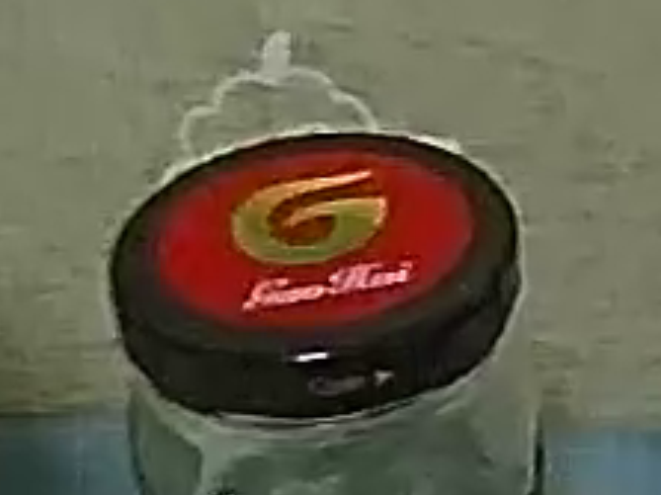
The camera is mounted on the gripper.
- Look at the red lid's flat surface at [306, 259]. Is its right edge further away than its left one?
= No.
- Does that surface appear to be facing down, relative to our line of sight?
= No.
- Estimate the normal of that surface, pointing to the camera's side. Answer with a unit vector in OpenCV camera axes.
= [-0.10, -0.81, -0.58]
